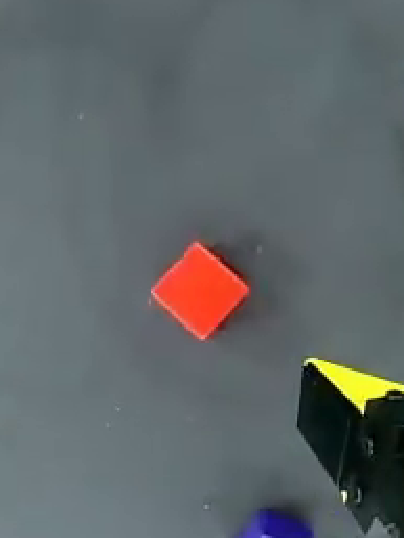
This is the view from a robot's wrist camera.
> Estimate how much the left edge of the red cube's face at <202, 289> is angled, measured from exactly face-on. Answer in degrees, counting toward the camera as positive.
-4
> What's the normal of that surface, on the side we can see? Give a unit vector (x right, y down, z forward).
(-0.07, -0.07, -0.99)
